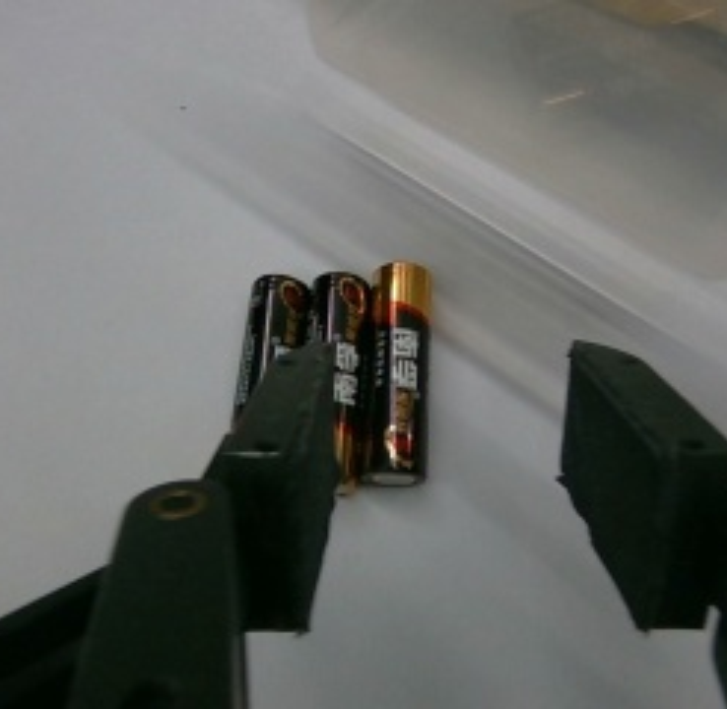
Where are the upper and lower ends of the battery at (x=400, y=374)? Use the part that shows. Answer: (x=405, y=263) and (x=396, y=485)
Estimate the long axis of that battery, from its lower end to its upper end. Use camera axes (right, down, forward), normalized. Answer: [0.06, -0.92, 0.40]
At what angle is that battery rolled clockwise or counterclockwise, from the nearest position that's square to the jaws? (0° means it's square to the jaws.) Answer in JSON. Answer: {"direction": "clockwise", "degrees": 3}
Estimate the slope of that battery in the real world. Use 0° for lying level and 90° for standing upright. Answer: 0°
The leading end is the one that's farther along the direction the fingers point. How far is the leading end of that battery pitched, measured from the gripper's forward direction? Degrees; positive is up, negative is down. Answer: 48
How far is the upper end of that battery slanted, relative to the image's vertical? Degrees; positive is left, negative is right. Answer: -2
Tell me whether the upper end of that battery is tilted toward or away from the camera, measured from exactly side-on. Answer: Away
